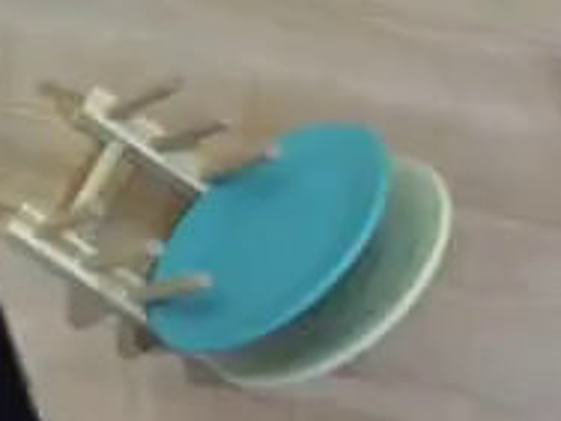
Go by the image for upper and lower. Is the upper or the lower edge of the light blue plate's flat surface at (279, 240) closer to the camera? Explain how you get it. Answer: Normal (right, down, forward): (-0.66, -0.58, -0.48)
Result: Lower.
